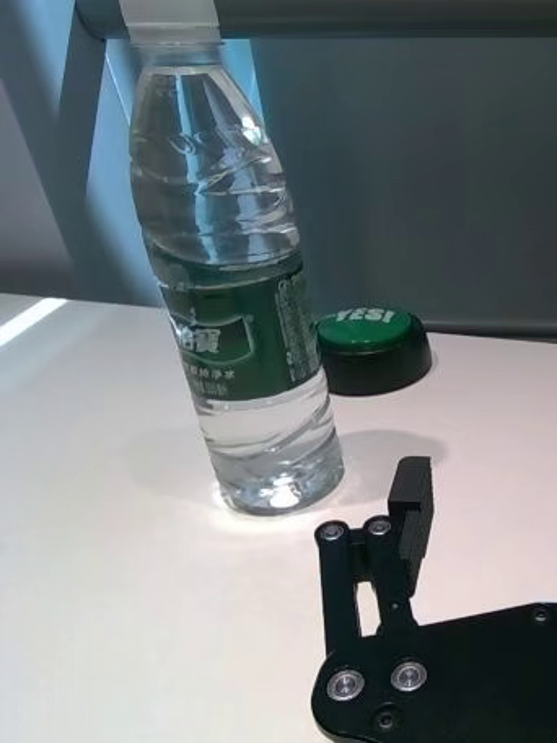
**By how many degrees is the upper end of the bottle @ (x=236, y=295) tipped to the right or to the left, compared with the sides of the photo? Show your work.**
Ends: upper (x=179, y=43); lower (x=285, y=511)
Result: 13° to the left

